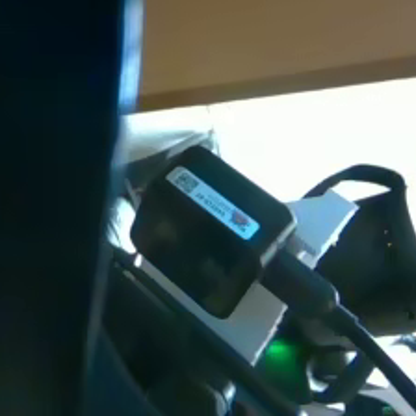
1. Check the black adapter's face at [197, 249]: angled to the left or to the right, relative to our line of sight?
Left.
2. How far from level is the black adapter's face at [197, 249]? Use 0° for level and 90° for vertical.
57 degrees.
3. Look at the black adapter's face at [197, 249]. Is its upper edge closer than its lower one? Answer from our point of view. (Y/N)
Y
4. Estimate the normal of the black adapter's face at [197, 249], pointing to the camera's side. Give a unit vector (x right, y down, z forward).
(-0.53, 0.42, -0.73)
